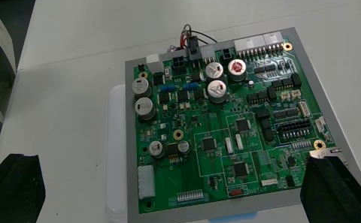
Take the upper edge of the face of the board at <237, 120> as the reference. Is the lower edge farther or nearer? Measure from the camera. nearer
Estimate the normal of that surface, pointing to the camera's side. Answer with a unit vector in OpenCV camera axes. (-0.17, -0.32, -0.93)
